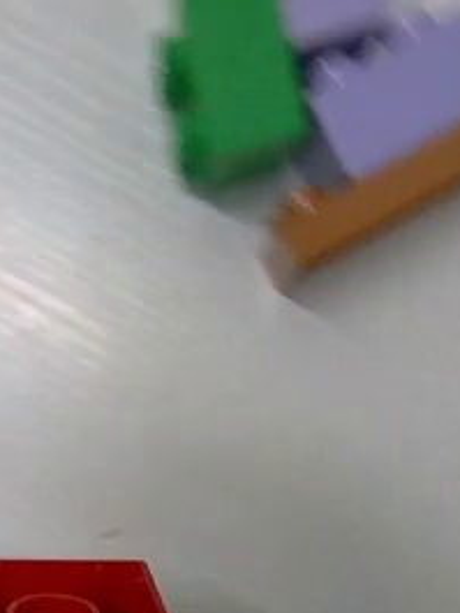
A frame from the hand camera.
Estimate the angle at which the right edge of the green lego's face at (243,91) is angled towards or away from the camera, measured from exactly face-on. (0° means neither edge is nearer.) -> Away from the camera by 3 degrees
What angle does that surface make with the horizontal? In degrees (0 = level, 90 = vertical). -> 2 degrees
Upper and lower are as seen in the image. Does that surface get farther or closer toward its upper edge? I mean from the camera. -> Farther
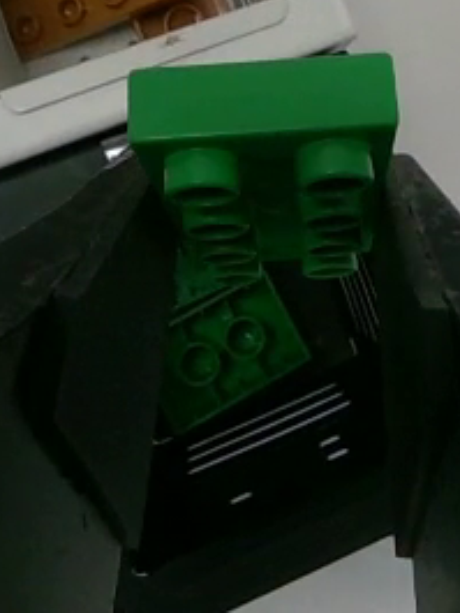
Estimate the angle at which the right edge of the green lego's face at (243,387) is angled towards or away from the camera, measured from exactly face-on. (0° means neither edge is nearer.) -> Away from the camera by 8 degrees
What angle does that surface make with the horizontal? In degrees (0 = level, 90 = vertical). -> 6 degrees
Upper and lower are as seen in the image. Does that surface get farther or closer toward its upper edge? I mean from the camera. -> Closer
